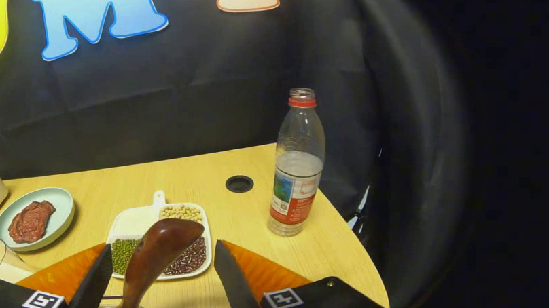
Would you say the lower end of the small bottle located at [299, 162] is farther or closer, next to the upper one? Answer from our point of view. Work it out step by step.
Ends: lower [281, 235]; upper [303, 88]
Axis, upper to lower (right, down, forward): (-0.07, 0.92, 0.38)
Result: Farther
